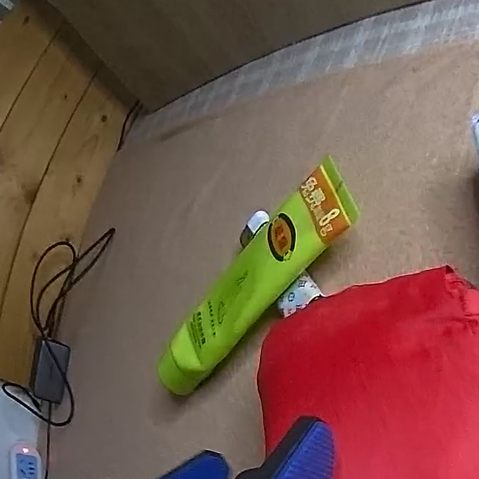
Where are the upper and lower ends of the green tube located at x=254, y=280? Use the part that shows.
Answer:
x=349, y=178 and x=169, y=389
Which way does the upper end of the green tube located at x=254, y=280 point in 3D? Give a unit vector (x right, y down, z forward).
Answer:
[0.60, -0.68, -0.41]
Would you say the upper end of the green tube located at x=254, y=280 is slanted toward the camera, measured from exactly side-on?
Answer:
yes
